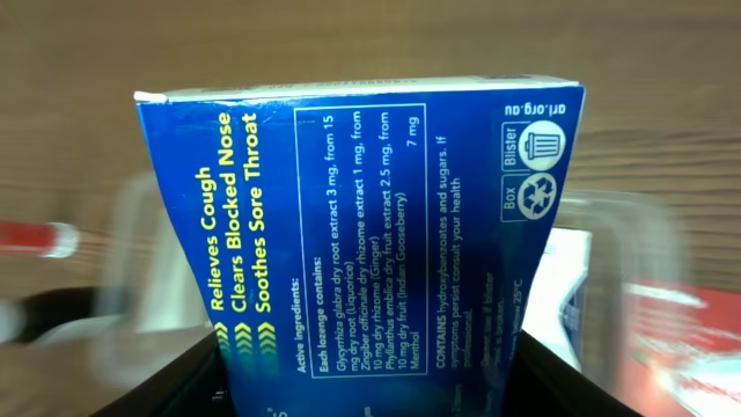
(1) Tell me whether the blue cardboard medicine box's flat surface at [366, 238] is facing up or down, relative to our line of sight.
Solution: down
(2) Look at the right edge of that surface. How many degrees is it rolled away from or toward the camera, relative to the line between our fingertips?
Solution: 1° away from the camera
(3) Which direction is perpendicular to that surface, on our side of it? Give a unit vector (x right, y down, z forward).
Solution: (0.01, 0.28, -0.96)
